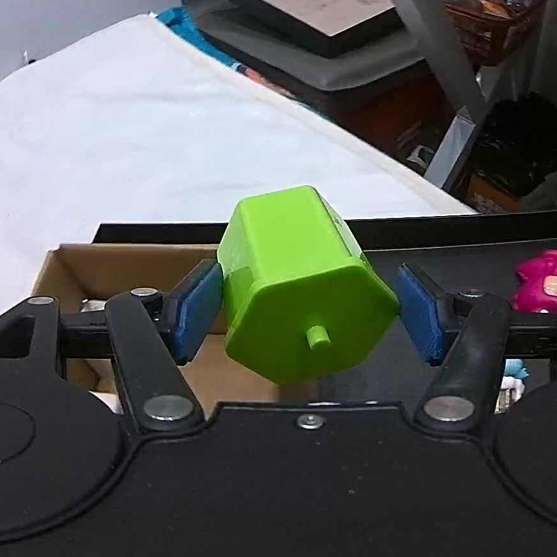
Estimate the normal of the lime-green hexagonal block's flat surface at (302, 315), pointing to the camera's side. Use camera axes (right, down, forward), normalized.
[0.14, 0.63, -0.77]
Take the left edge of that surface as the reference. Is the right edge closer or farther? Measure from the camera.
Farther.
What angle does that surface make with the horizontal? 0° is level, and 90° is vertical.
76°.
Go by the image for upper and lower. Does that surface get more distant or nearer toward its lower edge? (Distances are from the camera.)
More distant.
